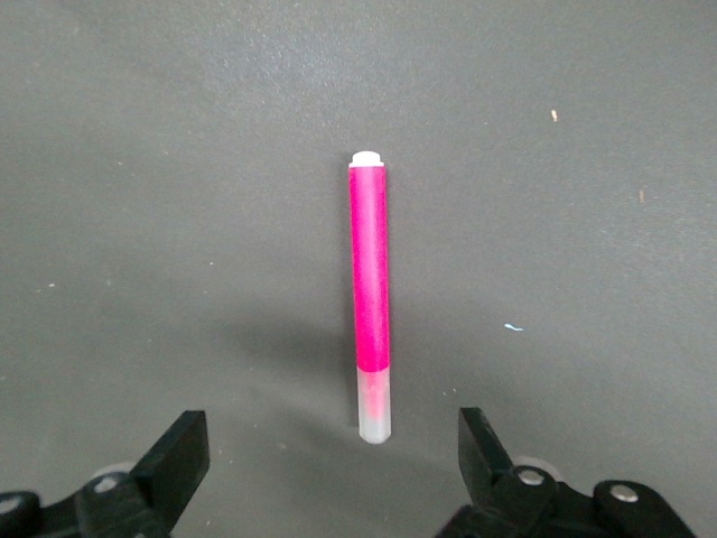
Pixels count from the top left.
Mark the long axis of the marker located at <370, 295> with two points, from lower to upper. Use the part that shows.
<375, 443> and <366, 151>
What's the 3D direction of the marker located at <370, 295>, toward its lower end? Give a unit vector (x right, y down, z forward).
x=0.04, y=0.98, z=0.18
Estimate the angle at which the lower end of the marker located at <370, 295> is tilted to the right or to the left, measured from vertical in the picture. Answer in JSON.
{"direction": "right", "degrees": 2}
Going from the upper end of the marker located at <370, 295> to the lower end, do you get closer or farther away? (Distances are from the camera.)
Farther away
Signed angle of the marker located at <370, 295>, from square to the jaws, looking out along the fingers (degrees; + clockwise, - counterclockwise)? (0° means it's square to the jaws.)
-1
